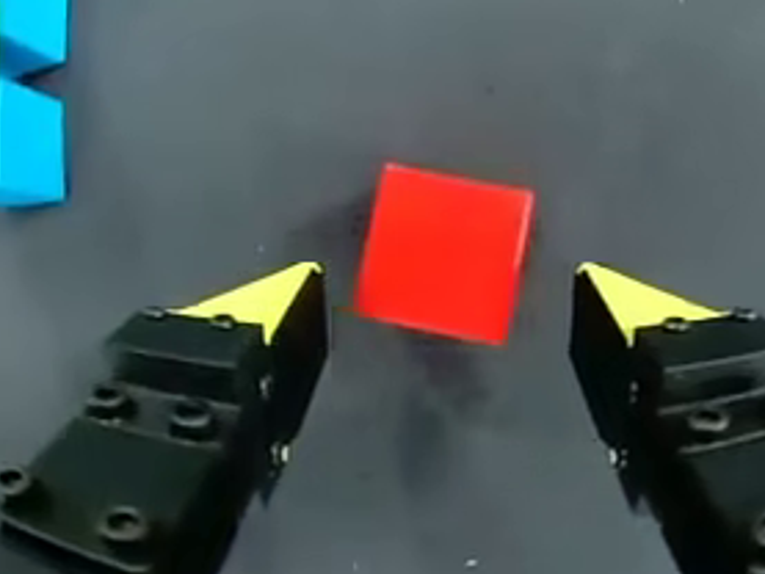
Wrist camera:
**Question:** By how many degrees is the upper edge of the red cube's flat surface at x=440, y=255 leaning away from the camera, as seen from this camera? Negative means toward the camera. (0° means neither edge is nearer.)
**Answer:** -4

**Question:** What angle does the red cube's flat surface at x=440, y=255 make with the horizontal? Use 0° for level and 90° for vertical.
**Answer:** 1°

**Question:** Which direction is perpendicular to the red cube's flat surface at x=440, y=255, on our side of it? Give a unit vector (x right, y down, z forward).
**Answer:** x=-0.16, y=0.12, z=-0.98

